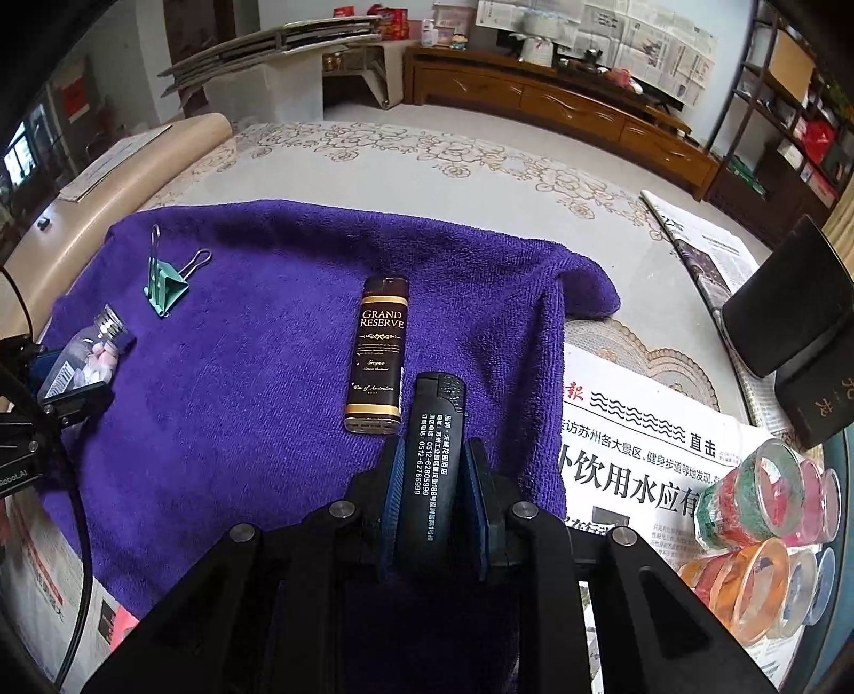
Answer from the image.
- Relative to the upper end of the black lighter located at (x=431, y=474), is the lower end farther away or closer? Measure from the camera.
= closer
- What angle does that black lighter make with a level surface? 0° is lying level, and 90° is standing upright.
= 5°
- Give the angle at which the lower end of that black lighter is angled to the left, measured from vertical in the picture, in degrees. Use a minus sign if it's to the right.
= 7
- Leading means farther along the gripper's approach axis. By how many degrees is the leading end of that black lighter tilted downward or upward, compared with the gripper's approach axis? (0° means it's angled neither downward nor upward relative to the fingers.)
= upward by 39°
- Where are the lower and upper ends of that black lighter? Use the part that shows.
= (x=417, y=574) and (x=444, y=372)
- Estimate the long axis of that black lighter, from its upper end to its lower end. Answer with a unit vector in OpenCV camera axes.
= (-0.13, 0.77, -0.62)
